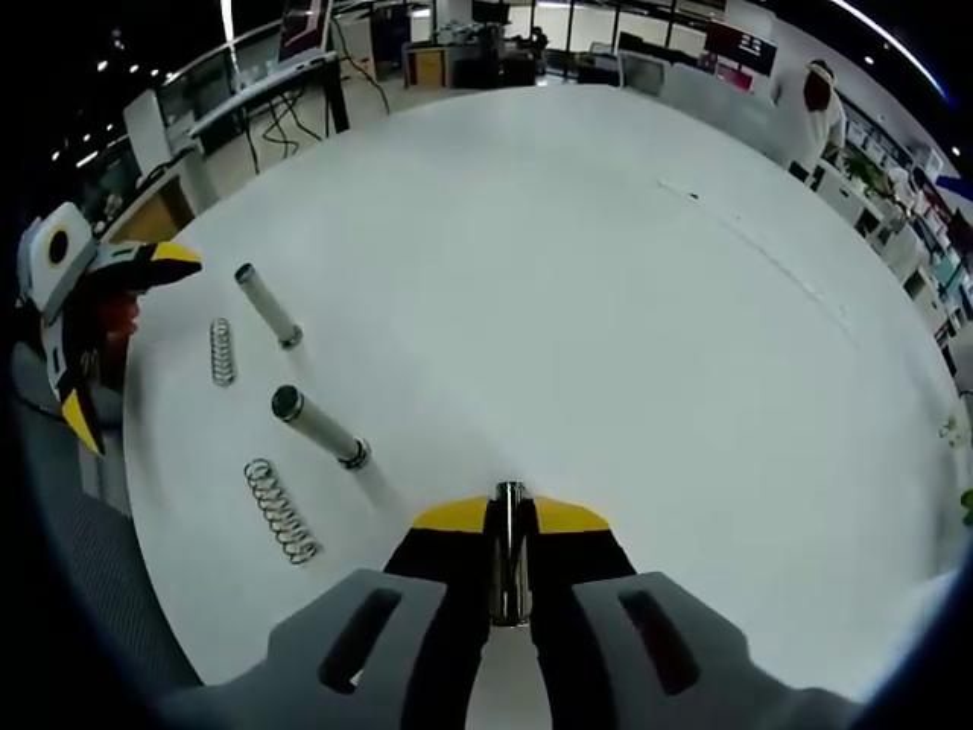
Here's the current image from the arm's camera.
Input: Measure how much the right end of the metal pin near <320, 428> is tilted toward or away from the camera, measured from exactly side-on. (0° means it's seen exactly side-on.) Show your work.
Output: Ends: right <367, 462>; left <275, 392>
Axis, left to right (right, down, forward): [0.01, 0.51, 0.86]
Result: Away by 58 deg
